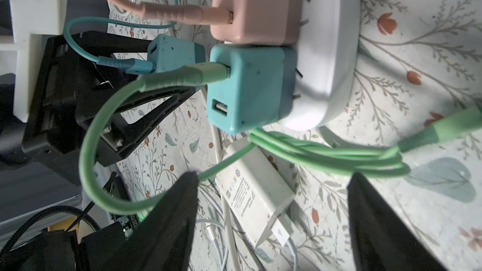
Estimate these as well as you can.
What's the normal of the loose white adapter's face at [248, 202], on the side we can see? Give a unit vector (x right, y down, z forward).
(-0.75, 0.22, -0.62)
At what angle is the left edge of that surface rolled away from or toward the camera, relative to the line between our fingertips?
away from the camera by 42°
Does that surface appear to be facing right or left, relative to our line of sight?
left
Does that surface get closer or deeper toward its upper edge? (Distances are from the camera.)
closer
